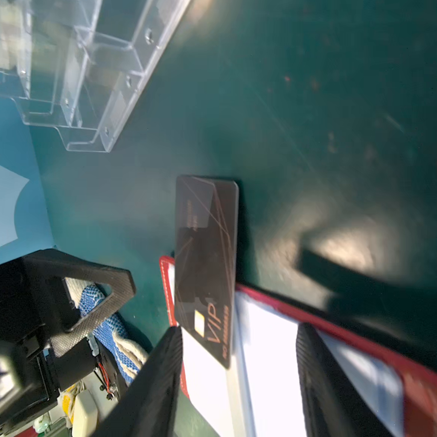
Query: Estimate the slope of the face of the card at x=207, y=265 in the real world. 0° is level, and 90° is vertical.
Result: 6°
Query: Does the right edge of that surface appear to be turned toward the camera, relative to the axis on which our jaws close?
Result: yes
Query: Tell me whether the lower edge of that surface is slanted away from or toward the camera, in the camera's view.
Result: away from the camera
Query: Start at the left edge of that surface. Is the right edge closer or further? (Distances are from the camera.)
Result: closer
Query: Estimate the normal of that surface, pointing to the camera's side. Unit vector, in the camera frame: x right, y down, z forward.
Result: (-0.77, 0.16, -0.62)
